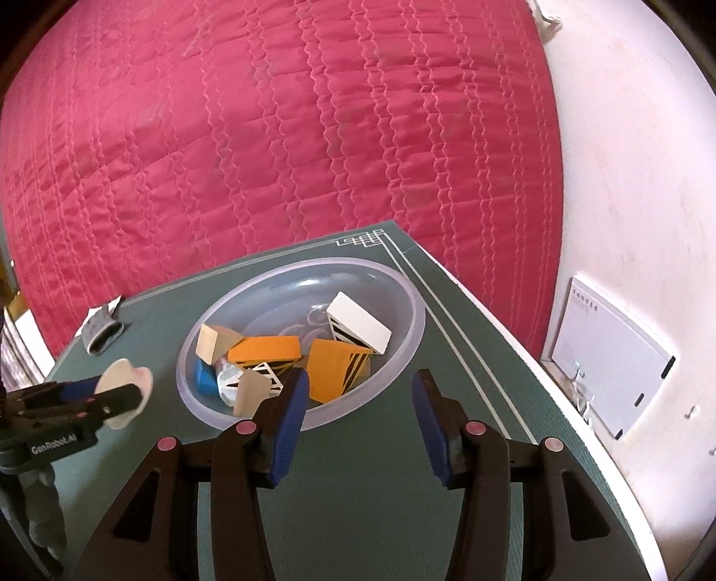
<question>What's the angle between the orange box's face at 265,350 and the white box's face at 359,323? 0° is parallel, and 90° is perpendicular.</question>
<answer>29 degrees</answer>
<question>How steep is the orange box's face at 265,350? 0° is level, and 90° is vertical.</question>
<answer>19 degrees</answer>
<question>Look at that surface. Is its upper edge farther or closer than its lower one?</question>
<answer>farther</answer>
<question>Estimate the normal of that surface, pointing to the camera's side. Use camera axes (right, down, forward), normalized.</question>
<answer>(0.15, -0.84, -0.52)</answer>
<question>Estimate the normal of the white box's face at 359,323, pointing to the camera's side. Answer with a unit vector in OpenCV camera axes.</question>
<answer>(0.54, -0.54, -0.64)</answer>
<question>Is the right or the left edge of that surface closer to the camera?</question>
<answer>left</answer>
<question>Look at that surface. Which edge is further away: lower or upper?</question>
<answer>upper</answer>
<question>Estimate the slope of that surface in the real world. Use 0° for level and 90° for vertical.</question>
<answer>46 degrees</answer>
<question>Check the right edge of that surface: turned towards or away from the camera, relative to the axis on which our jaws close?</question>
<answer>away</answer>
